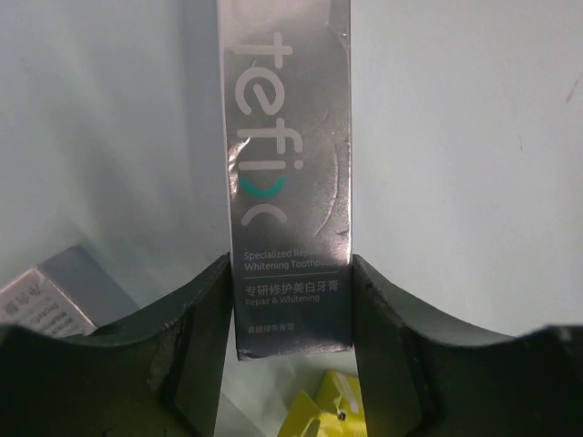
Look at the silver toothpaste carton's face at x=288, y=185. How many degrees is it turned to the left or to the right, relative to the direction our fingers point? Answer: Right by 8 degrees.
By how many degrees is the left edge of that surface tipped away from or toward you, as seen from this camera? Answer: Toward by 4 degrees.
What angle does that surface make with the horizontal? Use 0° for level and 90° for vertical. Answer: 8 degrees.
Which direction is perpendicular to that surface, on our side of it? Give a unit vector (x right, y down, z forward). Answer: x=0.09, y=0.10, z=-0.99
